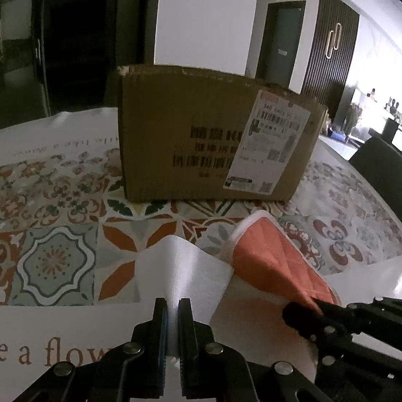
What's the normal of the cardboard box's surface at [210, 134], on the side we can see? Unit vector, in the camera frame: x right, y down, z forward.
[0.22, 0.63, -0.74]

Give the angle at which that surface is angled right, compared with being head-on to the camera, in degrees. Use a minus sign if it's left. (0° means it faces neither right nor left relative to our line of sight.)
16

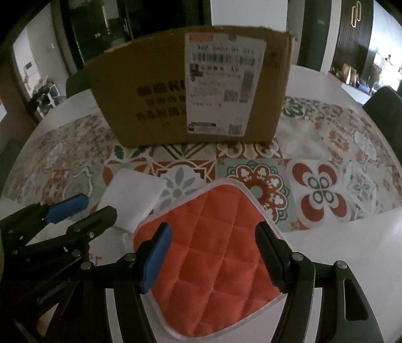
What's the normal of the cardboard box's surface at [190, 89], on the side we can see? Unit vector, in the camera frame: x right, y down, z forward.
[-0.07, 0.82, -0.58]

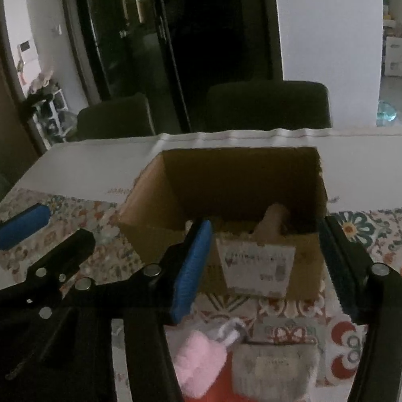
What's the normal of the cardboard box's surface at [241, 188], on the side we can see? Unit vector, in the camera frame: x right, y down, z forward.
[-0.31, 0.70, -0.64]

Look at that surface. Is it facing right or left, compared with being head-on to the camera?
Left

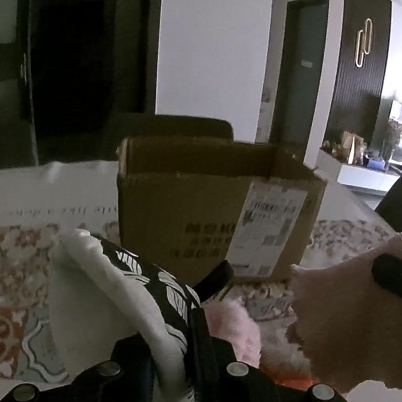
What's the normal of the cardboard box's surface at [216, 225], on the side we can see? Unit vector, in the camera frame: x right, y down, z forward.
[0.19, 0.47, -0.86]

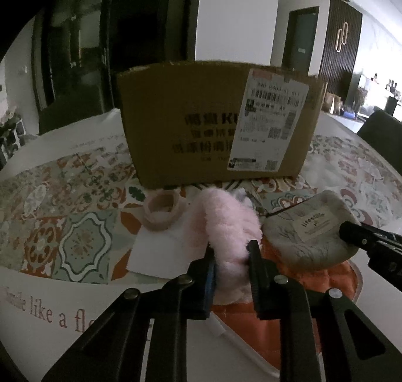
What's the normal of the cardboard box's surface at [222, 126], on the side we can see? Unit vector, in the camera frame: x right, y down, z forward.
[0.09, 0.68, -0.72]

